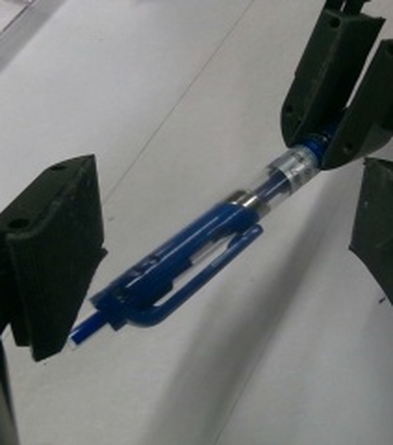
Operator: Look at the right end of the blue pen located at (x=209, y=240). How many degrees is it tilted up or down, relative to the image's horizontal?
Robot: up by 39 degrees
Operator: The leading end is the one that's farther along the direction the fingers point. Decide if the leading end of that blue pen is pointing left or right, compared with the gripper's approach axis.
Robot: right
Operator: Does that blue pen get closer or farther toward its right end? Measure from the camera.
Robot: farther
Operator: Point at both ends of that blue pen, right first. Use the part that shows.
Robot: (x=340, y=133) and (x=77, y=348)
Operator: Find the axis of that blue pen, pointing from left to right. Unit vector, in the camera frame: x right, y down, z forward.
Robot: (0.75, -0.60, 0.28)
